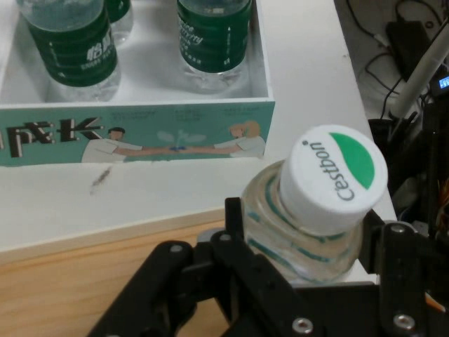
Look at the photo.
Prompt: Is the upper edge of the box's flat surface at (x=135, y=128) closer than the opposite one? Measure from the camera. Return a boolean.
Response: True

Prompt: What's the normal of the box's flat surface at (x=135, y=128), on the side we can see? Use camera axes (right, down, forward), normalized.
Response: x=0.07, y=0.87, z=-0.48

